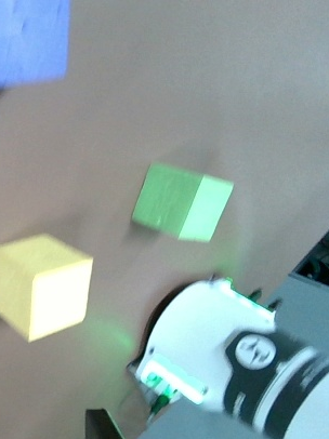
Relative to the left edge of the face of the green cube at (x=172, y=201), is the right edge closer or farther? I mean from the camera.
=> Closer
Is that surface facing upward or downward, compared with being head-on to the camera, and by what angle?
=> Up by 9°
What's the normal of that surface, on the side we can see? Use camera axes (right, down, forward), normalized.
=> (-0.50, -0.10, -0.86)
